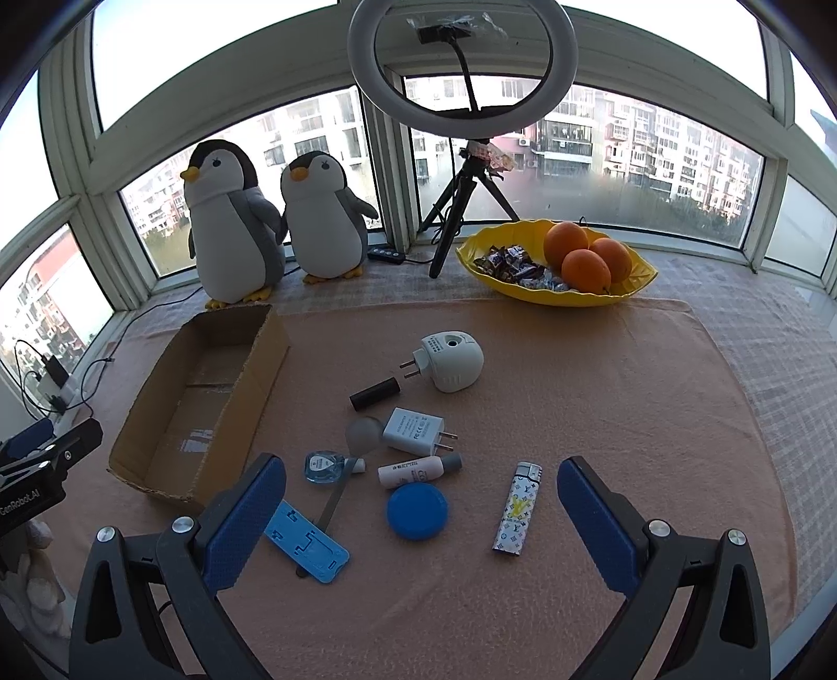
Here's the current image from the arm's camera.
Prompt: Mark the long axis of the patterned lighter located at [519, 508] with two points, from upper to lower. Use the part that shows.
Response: [529, 462] and [506, 552]

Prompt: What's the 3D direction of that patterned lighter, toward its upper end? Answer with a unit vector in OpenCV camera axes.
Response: [0.36, -0.66, 0.66]

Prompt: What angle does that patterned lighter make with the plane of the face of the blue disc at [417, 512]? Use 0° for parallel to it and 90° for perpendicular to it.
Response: 0°.

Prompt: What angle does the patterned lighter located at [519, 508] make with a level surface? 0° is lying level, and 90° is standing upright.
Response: 1°.

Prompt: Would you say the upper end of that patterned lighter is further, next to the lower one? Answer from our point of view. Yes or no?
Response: Yes.

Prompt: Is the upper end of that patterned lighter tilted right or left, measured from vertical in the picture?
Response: Right.

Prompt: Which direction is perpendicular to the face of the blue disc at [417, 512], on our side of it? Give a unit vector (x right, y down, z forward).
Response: [-0.09, -0.72, -0.68]

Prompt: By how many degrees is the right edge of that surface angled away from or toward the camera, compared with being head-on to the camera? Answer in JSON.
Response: {"direction": "toward", "degrees": 6}

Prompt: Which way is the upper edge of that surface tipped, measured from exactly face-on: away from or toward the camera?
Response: Away.

